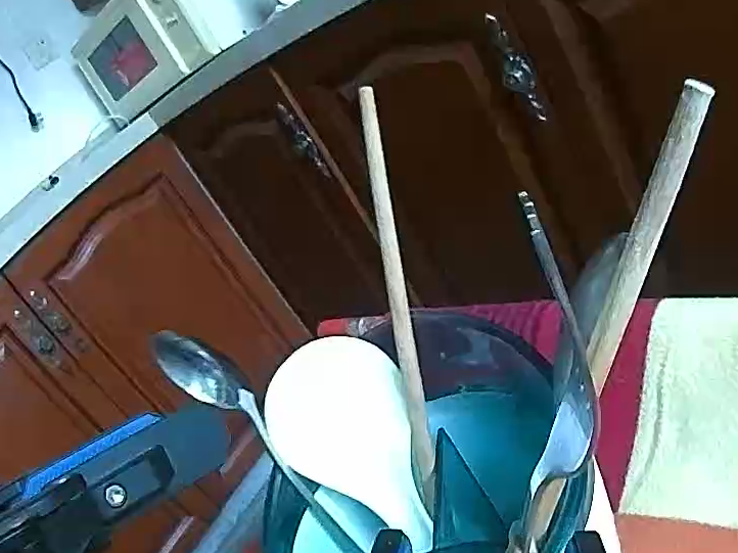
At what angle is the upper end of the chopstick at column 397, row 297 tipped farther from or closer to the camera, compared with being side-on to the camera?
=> 2° closer to the camera
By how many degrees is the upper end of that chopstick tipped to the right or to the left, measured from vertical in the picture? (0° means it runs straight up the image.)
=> 9° to the left
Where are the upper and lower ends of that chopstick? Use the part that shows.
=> column 365, row 85 and column 434, row 510
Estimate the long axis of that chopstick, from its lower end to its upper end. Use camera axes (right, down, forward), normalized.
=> (-0.16, -0.99, 0.00)
